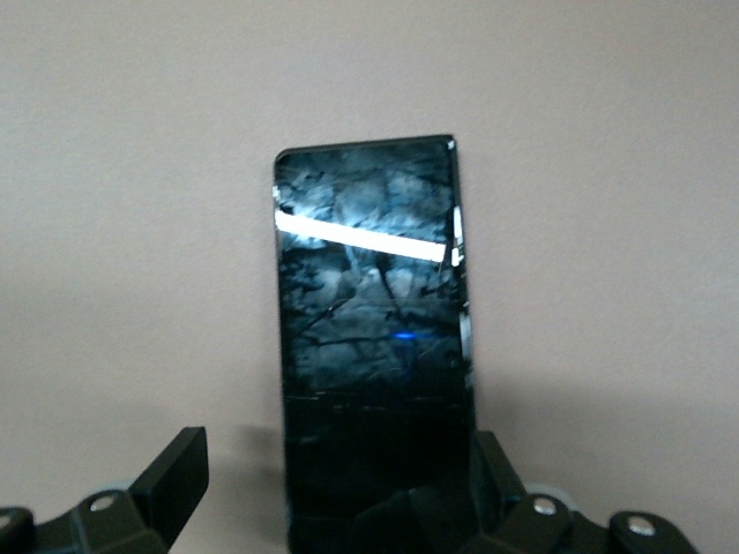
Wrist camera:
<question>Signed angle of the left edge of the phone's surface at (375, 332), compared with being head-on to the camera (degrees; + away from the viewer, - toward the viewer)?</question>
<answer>6</answer>
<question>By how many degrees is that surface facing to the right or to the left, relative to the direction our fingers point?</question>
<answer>left by 7 deg</answer>
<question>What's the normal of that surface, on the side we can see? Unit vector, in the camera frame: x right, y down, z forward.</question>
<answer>[-0.11, -0.07, -0.99]</answer>
